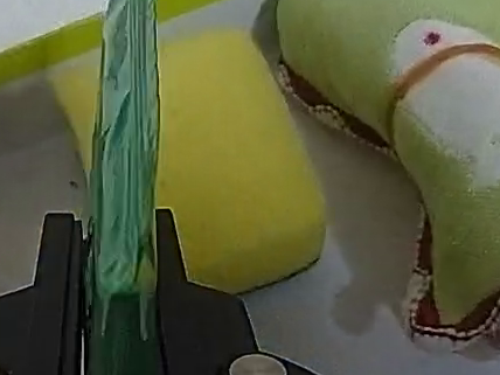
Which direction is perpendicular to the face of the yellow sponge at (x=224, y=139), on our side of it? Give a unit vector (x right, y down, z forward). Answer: x=0.04, y=-0.45, z=-0.89
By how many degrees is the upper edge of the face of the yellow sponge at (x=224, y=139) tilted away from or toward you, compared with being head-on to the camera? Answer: away from me by 30°
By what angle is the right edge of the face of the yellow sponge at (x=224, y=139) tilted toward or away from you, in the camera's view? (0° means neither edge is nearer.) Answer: 0°
